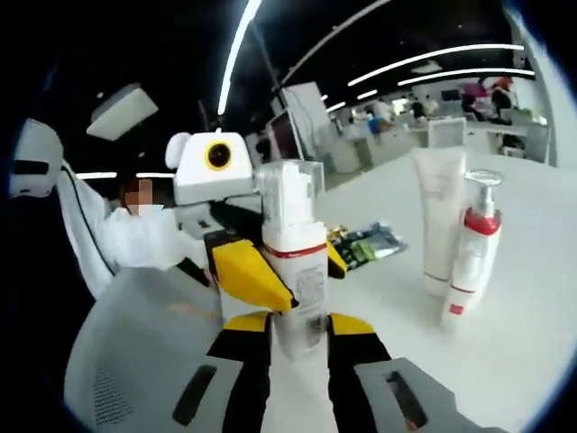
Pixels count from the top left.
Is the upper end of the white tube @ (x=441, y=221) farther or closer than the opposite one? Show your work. Ends: upper (x=438, y=148); lower (x=431, y=294)
Axis, lower to upper (right, down, forward): [-0.30, -0.90, -0.33]
Result: Closer.
